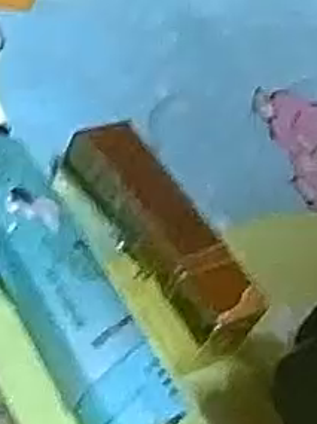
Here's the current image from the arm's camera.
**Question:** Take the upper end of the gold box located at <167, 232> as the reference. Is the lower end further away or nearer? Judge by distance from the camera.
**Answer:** Nearer

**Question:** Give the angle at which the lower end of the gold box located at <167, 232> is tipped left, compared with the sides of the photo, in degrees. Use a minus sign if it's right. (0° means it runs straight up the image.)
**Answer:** -38

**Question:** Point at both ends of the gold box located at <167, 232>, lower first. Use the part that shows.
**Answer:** <246, 340> and <83, 127>

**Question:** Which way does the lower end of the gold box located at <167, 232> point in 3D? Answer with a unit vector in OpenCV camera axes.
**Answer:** x=0.59, y=0.71, z=-0.38

